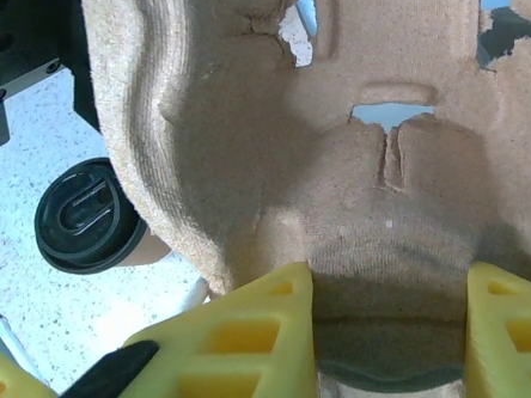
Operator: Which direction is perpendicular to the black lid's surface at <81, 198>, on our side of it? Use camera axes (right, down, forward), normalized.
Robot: (-0.34, -0.14, -0.93)
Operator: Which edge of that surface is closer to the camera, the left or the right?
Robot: right
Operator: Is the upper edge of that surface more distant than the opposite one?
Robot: yes
